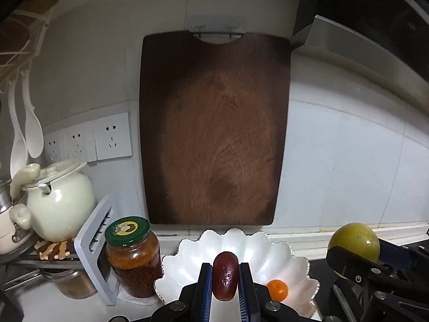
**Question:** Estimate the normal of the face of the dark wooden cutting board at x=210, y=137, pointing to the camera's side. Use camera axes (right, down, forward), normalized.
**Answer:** x=0.01, y=0.23, z=-0.97

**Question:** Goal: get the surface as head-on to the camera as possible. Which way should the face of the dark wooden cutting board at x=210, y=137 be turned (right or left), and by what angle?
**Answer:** Turn it 1 degree right

